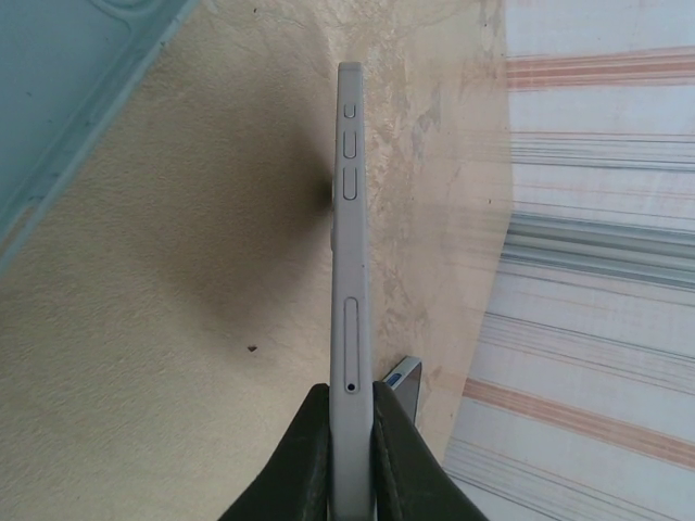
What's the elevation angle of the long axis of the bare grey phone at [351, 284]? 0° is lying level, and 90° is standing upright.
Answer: 23 deg.
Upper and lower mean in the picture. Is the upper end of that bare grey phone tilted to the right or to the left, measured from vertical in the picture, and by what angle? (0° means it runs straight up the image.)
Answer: 1 deg to the left.
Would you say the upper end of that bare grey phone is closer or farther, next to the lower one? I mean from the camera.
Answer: Farther.
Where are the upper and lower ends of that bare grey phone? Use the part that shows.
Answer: [349, 63] and [353, 520]
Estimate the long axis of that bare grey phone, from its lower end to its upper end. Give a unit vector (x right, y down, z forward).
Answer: (0.00, -0.85, 0.53)
